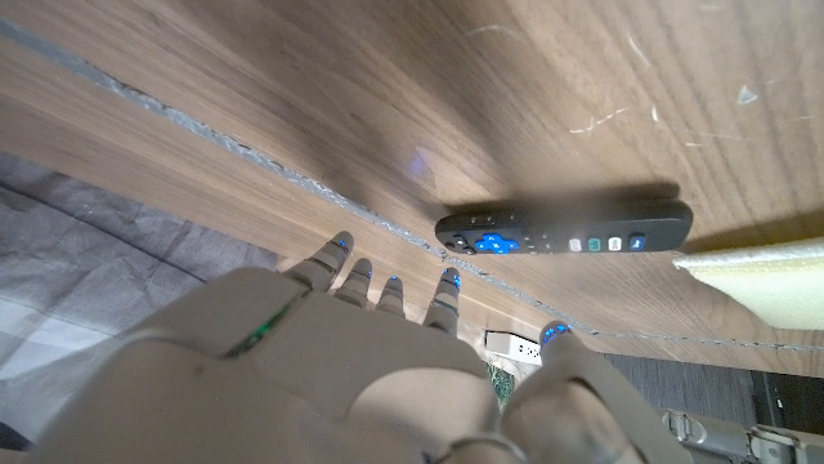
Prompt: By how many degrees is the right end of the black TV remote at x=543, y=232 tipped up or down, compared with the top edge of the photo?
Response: Up by 2 deg

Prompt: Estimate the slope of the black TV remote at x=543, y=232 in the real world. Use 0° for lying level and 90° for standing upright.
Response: 0 deg

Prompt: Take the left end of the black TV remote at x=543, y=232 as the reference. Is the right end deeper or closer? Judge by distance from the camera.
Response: Closer

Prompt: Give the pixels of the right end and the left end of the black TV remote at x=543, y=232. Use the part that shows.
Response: x=692, y=225 and x=435, y=236

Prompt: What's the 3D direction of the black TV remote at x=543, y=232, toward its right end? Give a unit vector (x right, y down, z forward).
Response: [0.84, -0.04, -0.54]

